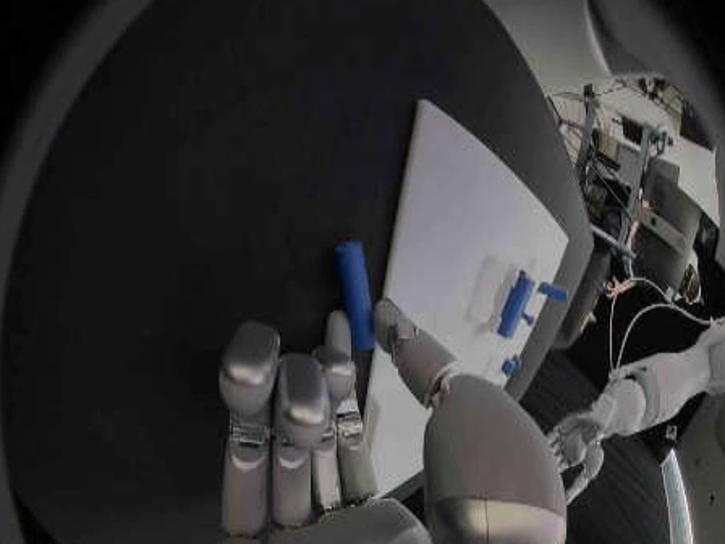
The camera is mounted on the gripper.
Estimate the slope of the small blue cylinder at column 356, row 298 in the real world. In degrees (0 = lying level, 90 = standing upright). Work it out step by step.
Ends: lower column 365, row 353; upper column 347, row 241
Axis, upper to lower (right, down, forward): [0.17, 0.92, 0.34]
Up: [0.45, 0.32, -0.83]
Result: 5°

